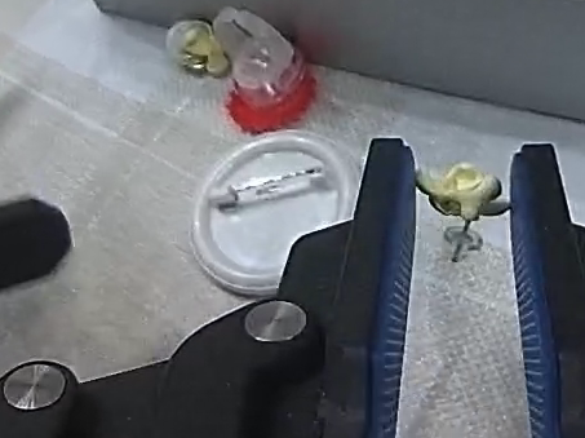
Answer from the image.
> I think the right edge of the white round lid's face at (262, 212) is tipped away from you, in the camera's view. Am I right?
no
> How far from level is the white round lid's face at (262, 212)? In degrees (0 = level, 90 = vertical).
1°
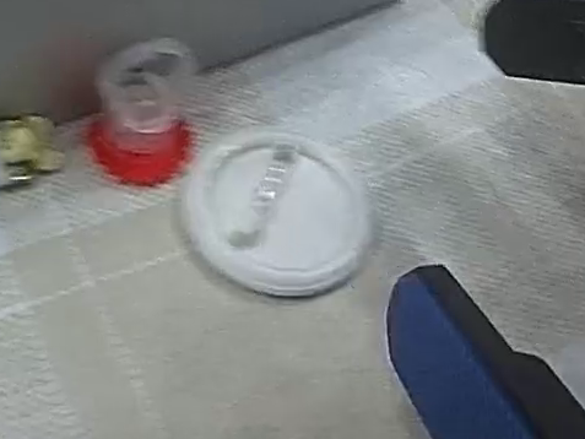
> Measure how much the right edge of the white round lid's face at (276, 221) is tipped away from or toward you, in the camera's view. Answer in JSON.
{"direction": "away", "degrees": 17}
